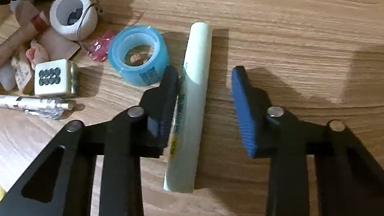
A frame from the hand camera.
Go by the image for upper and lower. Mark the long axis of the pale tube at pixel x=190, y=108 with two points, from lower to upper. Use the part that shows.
x=179, y=192 and x=202, y=22
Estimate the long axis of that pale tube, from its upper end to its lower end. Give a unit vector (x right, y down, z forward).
x=-0.13, y=0.96, z=-0.23
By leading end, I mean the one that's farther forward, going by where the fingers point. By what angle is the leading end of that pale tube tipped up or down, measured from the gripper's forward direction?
up by 38°
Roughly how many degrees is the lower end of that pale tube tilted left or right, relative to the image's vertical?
left by 8°
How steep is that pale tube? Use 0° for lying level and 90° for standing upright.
2°
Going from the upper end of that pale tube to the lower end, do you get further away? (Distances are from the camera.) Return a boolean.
false
